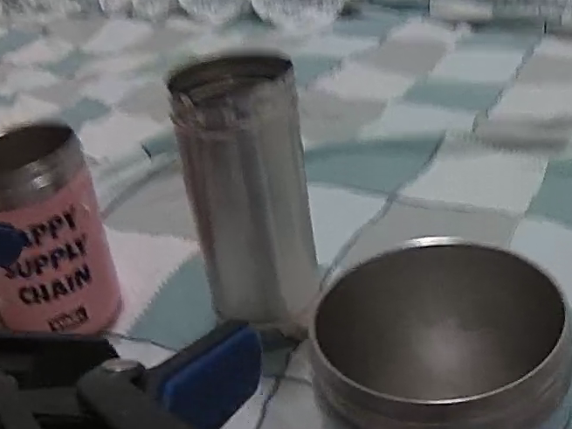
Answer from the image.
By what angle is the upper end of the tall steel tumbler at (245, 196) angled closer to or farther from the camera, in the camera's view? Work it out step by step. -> Ends: upper (225, 55); lower (274, 336)
Axis, lower to upper (right, down, forward): (-0.13, -0.85, -0.50)
Result: 30° closer
